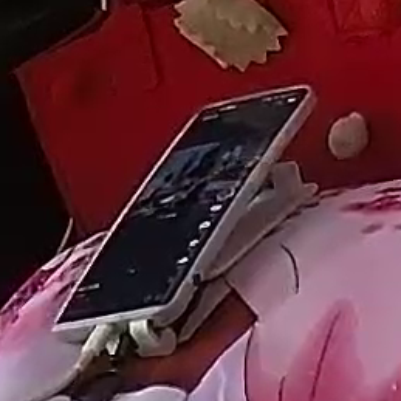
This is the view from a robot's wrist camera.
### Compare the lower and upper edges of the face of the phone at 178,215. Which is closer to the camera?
The lower edge

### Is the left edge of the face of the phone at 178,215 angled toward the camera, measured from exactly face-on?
No

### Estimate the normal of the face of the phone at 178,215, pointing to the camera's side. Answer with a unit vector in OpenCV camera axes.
(-0.47, -0.75, -0.48)

